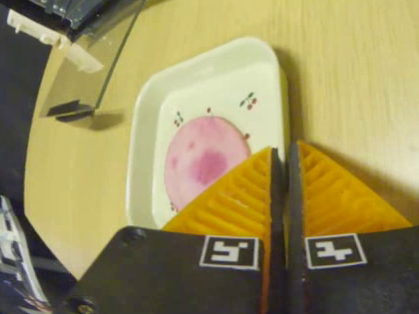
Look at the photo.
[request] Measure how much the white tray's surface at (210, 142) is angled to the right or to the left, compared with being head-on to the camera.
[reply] left by 48°
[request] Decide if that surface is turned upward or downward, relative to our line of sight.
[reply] up
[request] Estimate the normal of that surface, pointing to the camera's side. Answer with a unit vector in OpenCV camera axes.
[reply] x=-0.74, y=-0.14, z=-0.66
